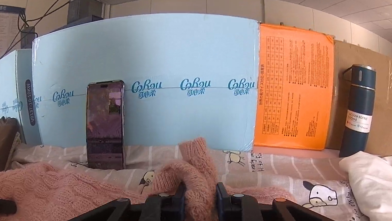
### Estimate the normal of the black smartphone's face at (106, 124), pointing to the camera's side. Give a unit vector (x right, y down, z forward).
[0.04, -0.09, -1.00]

